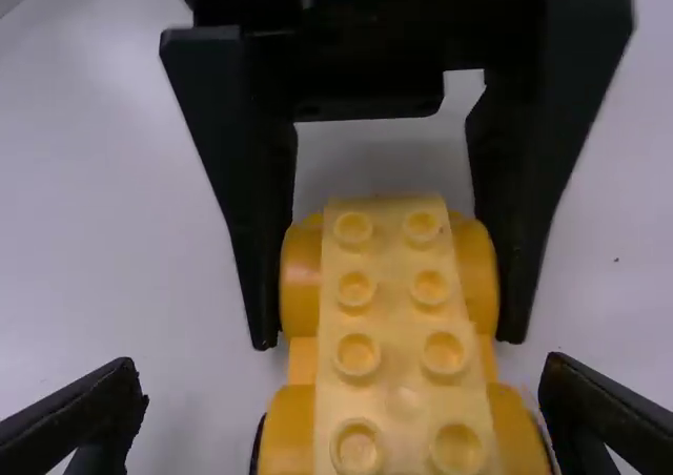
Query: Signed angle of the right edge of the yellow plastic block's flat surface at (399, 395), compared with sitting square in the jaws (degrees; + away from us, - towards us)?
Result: -5
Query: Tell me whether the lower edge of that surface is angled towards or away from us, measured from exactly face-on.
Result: Towards
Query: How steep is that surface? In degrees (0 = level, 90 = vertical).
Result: 5 degrees
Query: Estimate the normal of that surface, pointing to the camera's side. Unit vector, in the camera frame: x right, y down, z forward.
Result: (-0.11, -0.64, -0.76)
